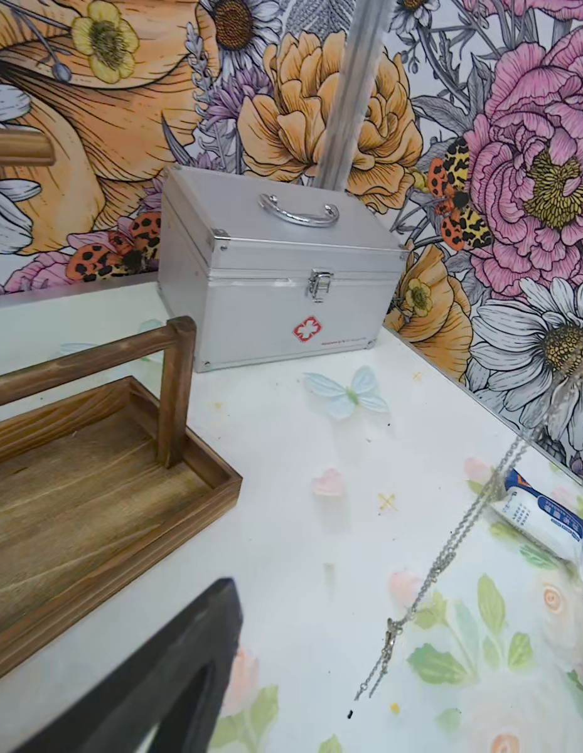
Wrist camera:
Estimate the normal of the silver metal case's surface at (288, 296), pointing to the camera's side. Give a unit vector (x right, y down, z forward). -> [0.41, 0.65, -0.64]
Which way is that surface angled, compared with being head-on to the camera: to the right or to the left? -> right
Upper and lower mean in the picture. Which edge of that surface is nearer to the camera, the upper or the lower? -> upper
